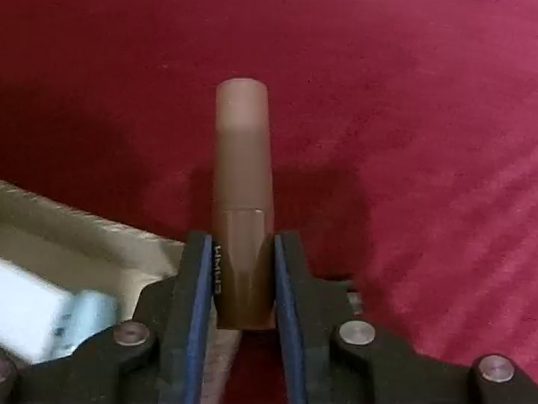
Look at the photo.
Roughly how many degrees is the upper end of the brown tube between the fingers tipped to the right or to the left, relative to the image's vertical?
0°.
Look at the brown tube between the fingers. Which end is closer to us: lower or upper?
Lower.
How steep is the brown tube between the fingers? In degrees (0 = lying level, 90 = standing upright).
8°.
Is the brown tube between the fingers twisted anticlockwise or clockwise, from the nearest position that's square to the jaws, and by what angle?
Anticlockwise by 1°.
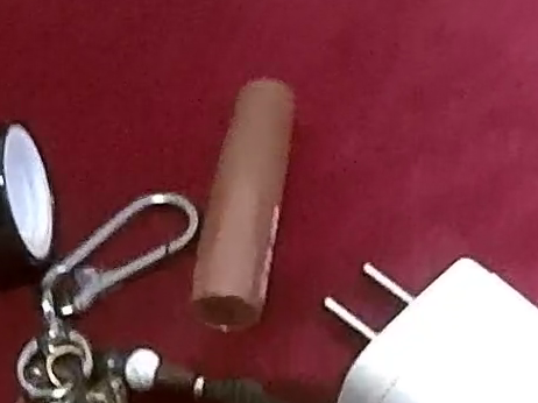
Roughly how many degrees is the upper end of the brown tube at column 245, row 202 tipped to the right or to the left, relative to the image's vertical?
Right by 11°.
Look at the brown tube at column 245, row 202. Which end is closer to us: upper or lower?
Lower.
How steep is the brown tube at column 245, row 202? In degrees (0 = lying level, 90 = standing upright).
1°.
